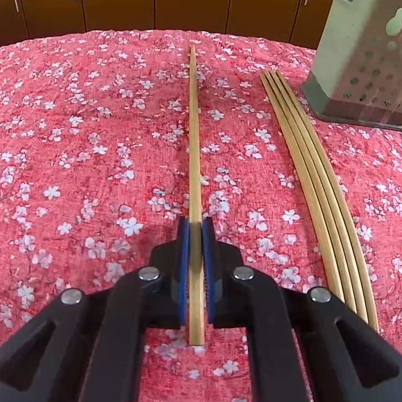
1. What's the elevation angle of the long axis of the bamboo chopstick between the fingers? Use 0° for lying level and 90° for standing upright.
1°.
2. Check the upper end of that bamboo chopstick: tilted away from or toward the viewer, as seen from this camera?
Away.
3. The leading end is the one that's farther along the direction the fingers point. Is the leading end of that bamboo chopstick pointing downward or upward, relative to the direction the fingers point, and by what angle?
38° up.
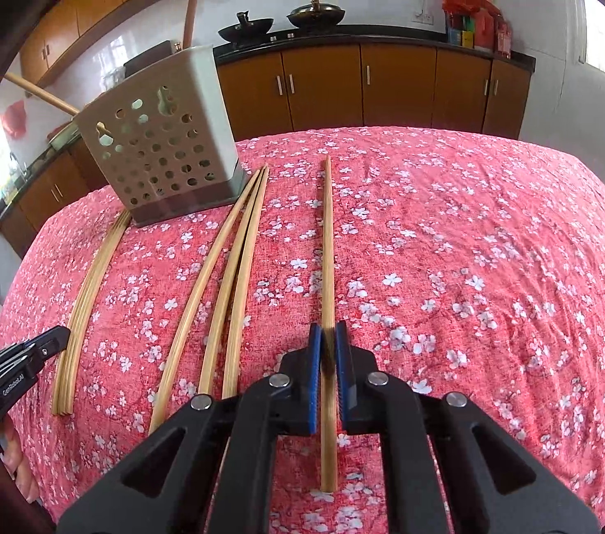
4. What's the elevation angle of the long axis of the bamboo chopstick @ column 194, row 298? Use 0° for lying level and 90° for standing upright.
0°.
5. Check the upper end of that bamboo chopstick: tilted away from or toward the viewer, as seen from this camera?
Away.
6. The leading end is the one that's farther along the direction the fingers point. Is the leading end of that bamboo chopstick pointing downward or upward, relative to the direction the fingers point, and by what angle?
37° up.
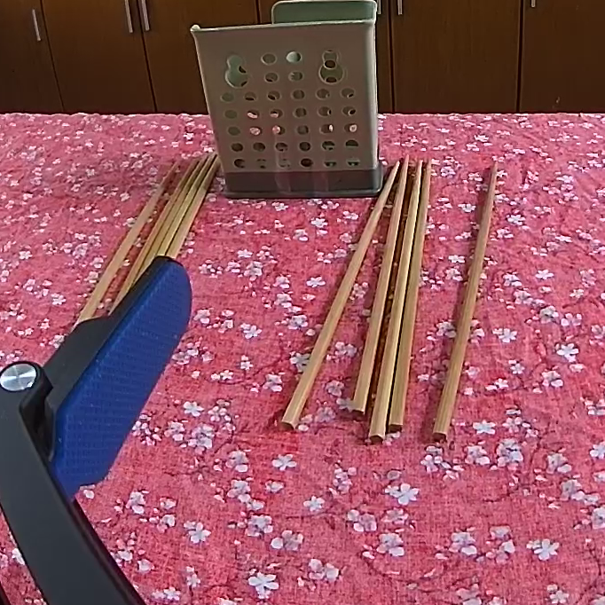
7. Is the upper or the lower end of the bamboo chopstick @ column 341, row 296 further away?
Upper.
